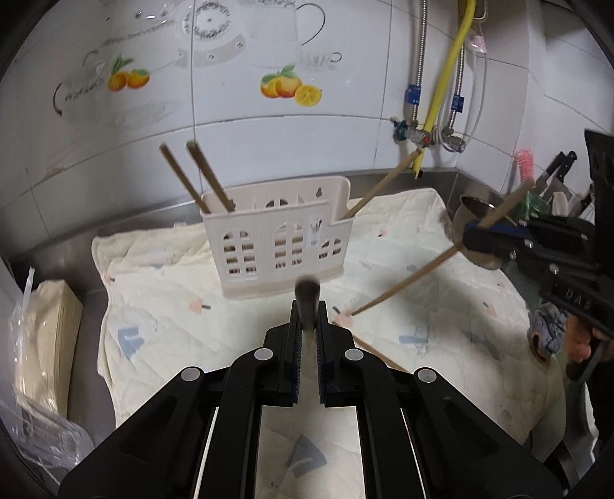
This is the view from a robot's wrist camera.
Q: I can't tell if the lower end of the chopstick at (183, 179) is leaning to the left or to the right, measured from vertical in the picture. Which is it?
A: right
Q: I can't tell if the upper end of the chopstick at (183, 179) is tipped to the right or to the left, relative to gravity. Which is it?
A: left
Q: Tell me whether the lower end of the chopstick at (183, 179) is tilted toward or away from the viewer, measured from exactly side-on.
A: away
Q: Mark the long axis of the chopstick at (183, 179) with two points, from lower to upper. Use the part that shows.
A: (208, 214) and (161, 144)
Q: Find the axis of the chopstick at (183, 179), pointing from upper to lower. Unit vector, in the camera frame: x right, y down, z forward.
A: (0.12, 0.47, 0.88)
